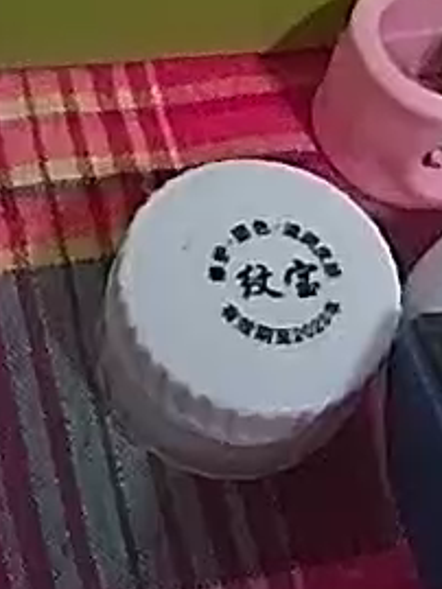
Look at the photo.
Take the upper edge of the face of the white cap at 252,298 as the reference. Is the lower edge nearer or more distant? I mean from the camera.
nearer
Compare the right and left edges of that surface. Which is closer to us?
the left edge
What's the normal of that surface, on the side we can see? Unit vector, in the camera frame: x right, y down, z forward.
(0.17, -0.46, -0.87)
